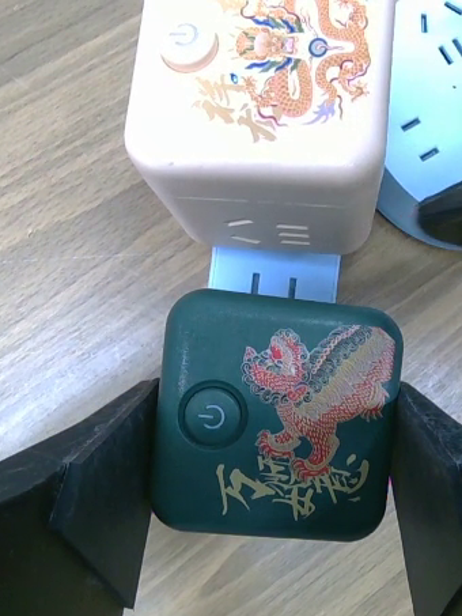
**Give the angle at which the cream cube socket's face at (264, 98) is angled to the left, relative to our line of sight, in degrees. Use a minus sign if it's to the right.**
4

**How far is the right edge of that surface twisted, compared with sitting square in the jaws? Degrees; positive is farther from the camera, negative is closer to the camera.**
0

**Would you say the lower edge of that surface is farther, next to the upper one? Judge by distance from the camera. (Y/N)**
N

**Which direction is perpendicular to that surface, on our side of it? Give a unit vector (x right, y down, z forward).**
(-0.12, -0.11, -0.99)

